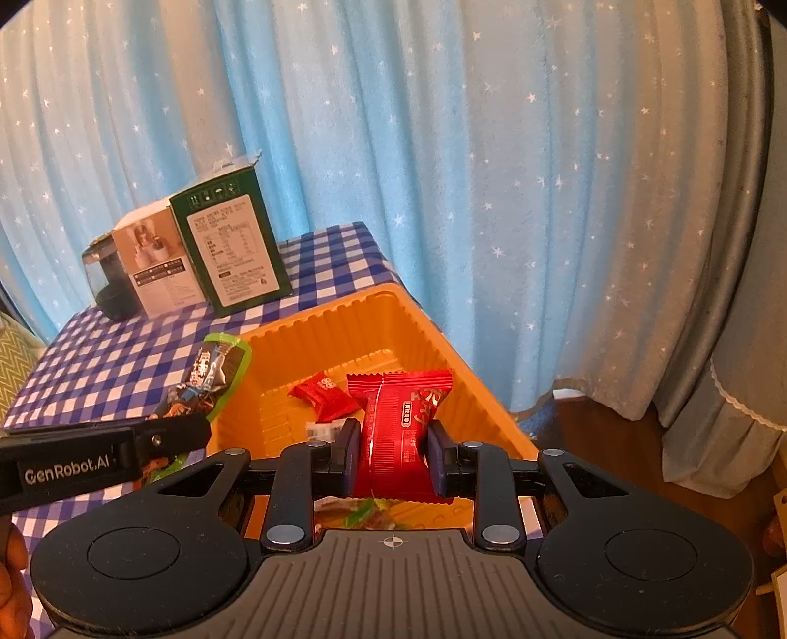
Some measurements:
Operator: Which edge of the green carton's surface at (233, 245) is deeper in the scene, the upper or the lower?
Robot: Lower
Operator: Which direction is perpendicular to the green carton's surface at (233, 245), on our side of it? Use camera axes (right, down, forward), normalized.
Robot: [0.27, 0.51, -0.81]
